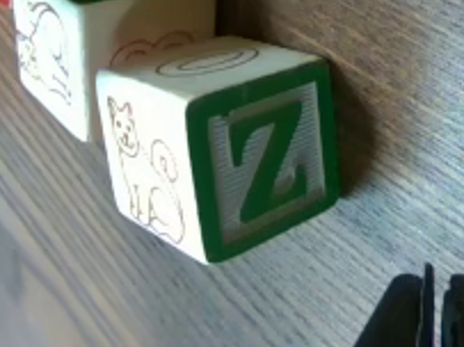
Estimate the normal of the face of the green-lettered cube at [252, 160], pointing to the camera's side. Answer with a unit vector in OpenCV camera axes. (0.49, 0.29, -0.82)
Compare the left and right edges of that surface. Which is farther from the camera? Right.
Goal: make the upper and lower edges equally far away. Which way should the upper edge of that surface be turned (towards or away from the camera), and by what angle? Turn it 19° away from the camera.
